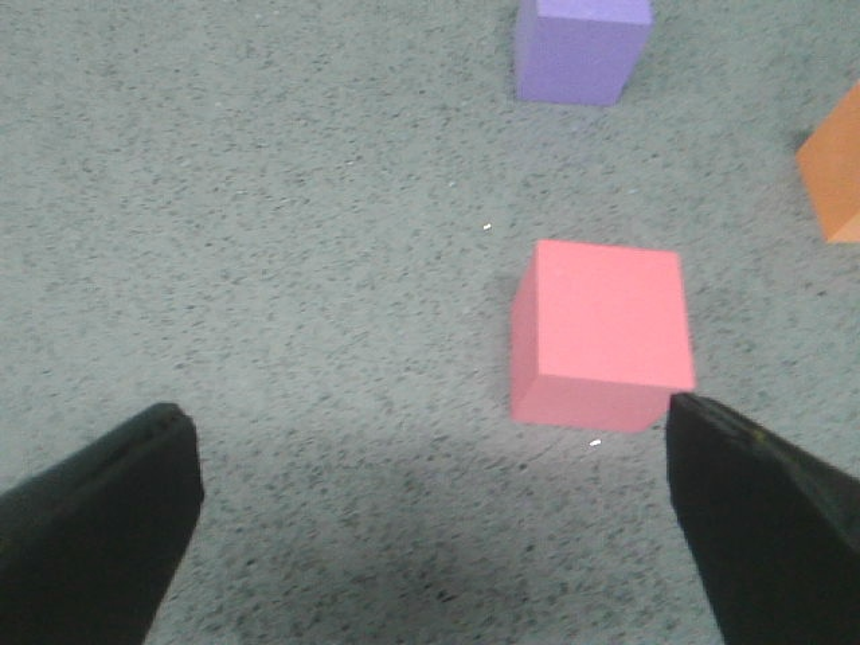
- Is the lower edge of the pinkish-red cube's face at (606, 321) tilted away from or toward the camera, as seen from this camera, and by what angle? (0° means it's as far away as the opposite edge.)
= 26° toward
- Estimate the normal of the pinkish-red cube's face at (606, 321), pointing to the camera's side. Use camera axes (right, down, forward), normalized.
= (0.06, -0.42, -0.90)
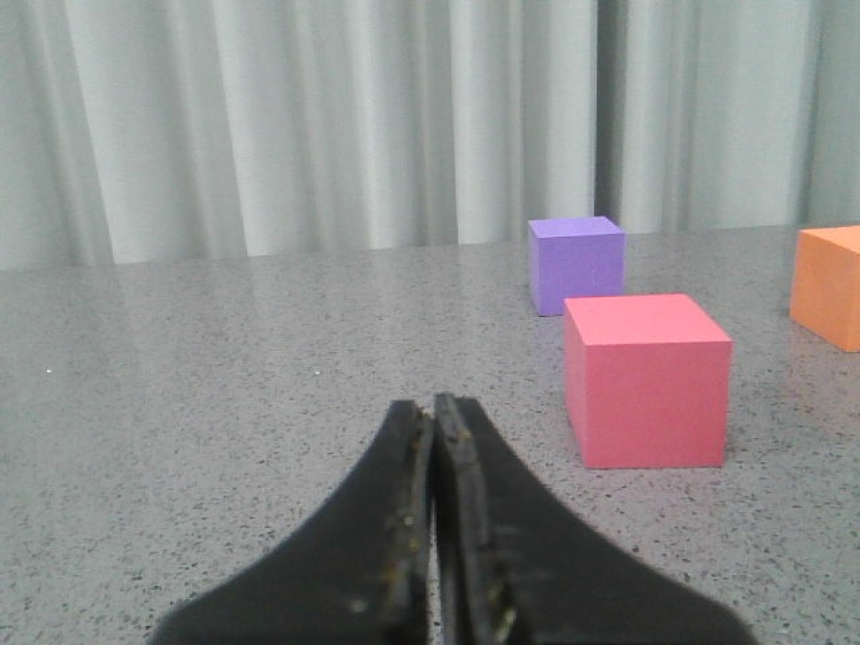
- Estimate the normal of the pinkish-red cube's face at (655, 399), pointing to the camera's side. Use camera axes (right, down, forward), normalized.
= (-0.07, 0.36, -0.93)
